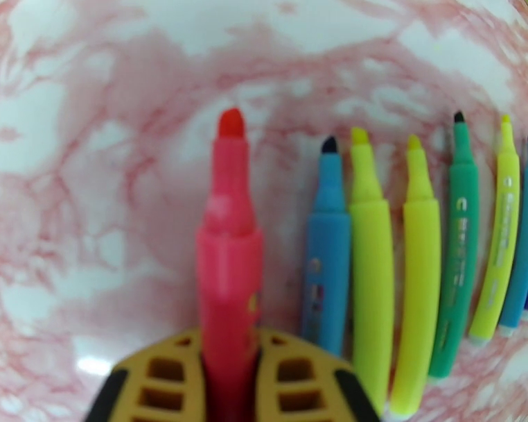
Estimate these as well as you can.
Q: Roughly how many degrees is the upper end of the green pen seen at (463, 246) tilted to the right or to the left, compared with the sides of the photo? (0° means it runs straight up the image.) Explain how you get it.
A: Ends: upper (456, 111); lower (435, 378)
Result: 5° to the right
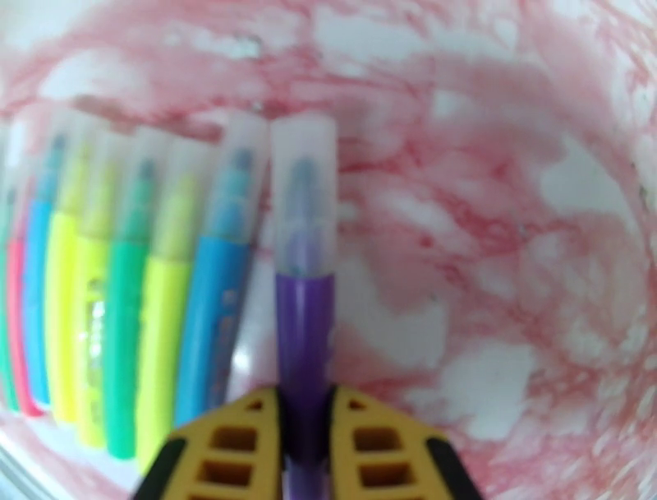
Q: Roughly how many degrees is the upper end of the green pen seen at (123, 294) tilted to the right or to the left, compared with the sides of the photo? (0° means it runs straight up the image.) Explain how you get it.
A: Ends: upper (155, 129); lower (122, 458)
Result: 6° to the right
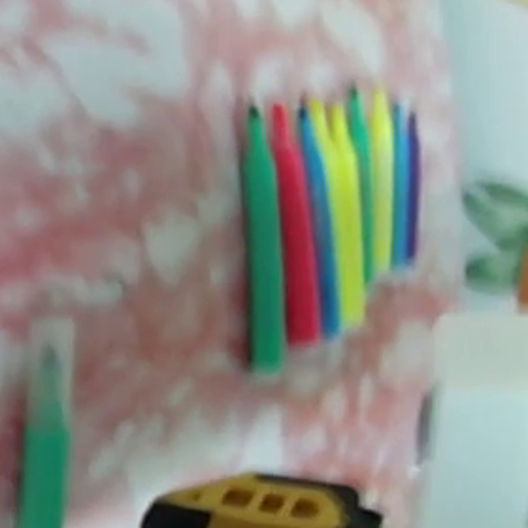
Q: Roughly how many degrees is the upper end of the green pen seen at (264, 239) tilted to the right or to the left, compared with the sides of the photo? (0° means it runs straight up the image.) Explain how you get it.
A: Ends: upper (250, 106); lower (268, 372)
Result: 4° to the left
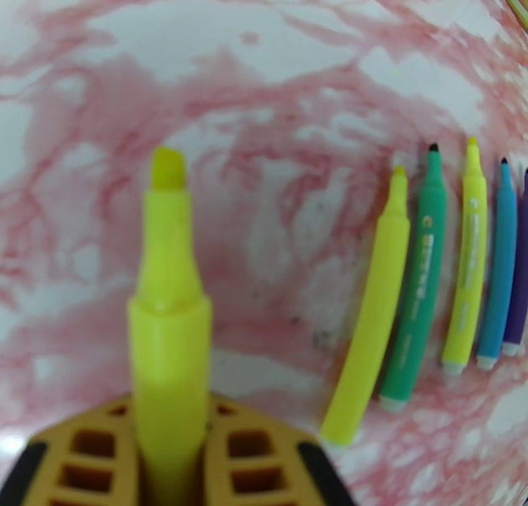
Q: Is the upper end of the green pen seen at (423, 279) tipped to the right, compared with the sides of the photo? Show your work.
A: Ends: upper (432, 144); lower (388, 410)
Result: yes
